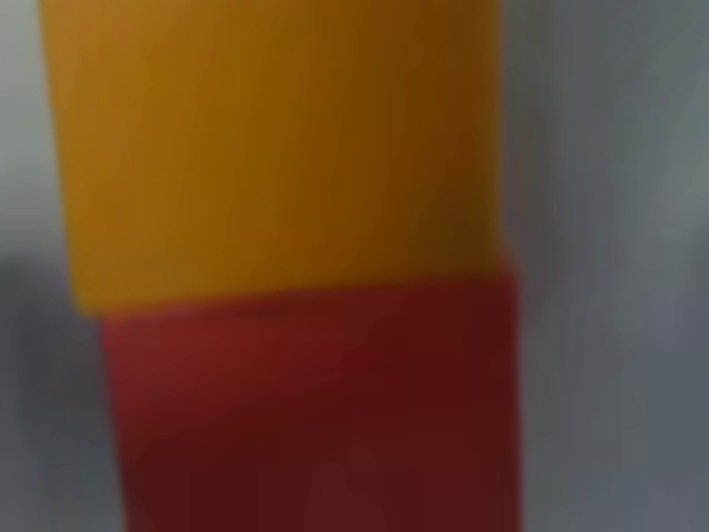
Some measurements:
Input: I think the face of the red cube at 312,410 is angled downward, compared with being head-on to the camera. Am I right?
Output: yes
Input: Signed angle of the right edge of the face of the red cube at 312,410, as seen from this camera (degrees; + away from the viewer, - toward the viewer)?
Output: 5
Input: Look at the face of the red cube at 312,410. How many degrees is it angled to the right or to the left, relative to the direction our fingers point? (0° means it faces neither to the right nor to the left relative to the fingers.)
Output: right by 1°
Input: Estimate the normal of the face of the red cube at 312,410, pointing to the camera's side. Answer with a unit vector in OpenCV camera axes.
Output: x=0.10, y=0.43, z=-0.90
